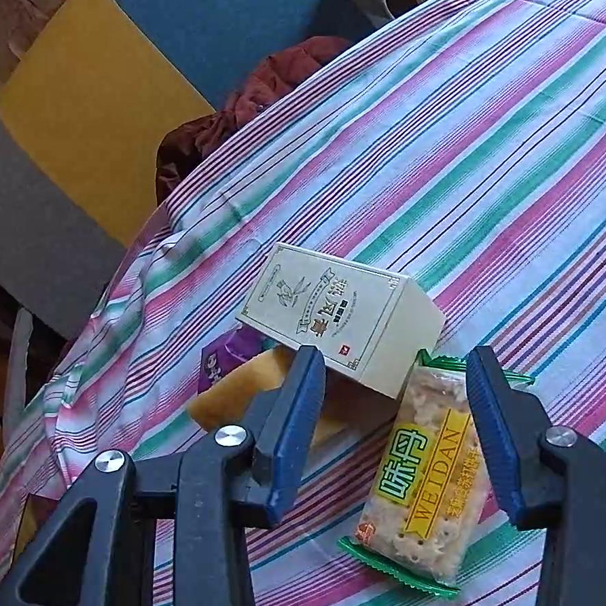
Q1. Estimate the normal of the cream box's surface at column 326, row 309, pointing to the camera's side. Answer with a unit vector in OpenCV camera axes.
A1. x=-0.61, y=-0.39, z=-0.69

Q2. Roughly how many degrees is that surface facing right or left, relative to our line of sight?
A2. 38° left

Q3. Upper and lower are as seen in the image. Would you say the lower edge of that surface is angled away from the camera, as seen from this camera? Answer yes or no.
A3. No

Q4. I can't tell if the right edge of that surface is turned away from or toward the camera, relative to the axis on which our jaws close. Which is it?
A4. Toward

